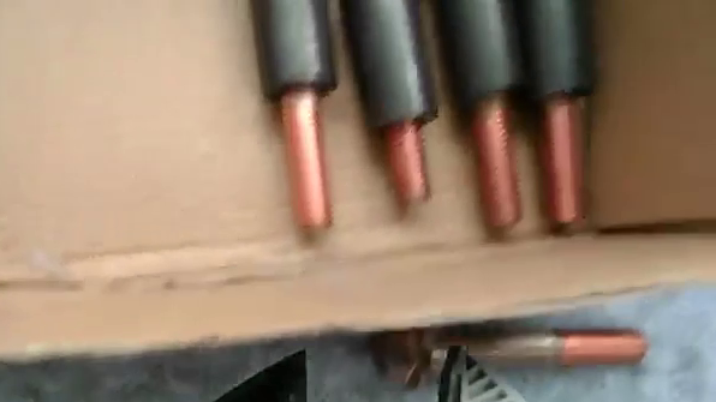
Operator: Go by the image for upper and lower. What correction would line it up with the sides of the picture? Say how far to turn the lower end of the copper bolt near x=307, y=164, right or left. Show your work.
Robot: Ends: lower x=316, y=234; upper x=296, y=90
Result: Turn it left by 8°
